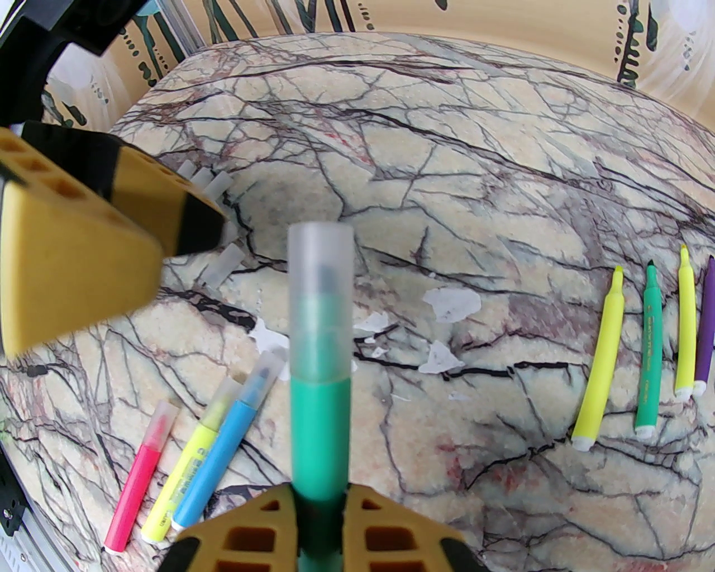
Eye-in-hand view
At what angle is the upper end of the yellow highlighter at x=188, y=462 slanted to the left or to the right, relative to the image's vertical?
28 degrees right.
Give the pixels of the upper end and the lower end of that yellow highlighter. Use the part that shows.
x=233, y=379 and x=147, y=542
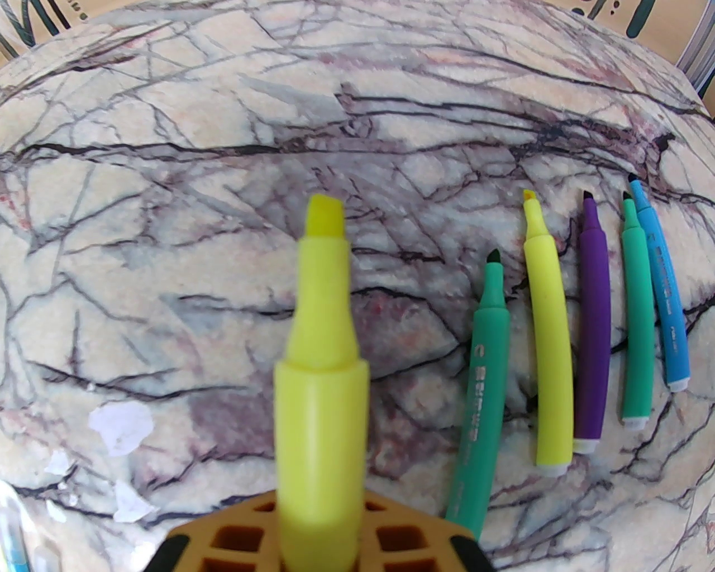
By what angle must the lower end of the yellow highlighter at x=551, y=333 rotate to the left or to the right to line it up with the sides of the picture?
Turn it 6 degrees left.
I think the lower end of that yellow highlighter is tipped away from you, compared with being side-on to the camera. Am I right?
No.
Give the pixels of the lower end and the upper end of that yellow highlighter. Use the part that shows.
x=553, y=476 and x=525, y=190
